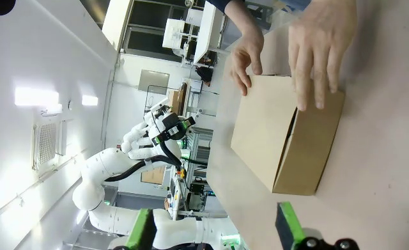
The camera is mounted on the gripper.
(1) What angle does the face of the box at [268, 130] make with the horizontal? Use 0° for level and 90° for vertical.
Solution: 1°
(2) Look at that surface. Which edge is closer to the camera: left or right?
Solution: the right edge
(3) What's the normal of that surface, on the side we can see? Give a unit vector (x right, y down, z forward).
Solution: (-0.97, -0.16, -0.21)
